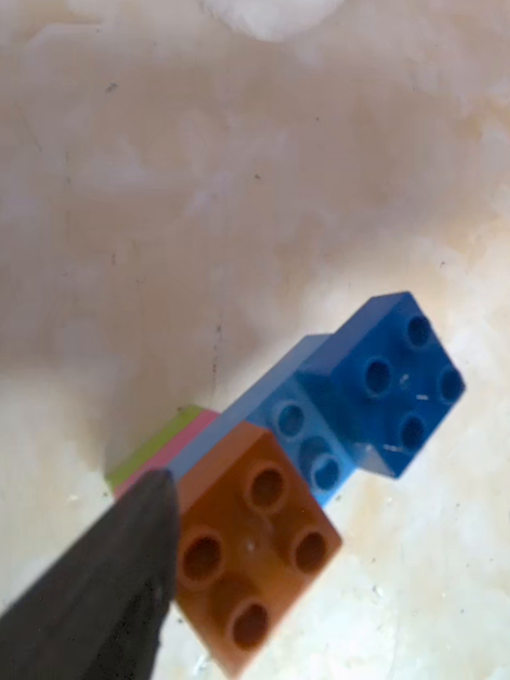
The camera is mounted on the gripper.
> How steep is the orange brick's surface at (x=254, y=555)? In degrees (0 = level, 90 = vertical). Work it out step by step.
Normal (right, down, forward): [0.28, -0.03, -0.96]
Up: [0.31, -0.01, -0.95]
Result: 2 degrees.
